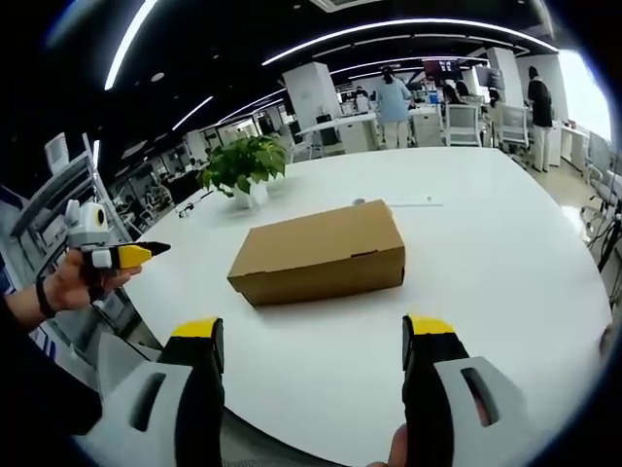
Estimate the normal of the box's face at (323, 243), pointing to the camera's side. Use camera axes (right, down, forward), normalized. [-0.30, -0.79, -0.54]
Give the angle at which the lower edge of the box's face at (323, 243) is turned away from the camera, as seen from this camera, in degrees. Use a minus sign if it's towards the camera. -52
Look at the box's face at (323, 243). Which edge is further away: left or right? left
